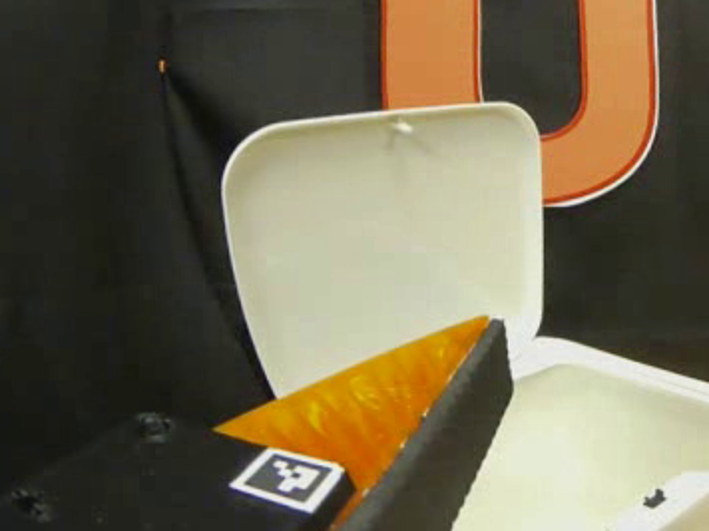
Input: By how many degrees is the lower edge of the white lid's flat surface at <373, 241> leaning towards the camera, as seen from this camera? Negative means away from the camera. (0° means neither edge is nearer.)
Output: -18
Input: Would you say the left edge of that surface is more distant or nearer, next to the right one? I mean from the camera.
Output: nearer
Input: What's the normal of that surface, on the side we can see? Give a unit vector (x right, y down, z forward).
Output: x=0.47, y=0.30, z=-0.83
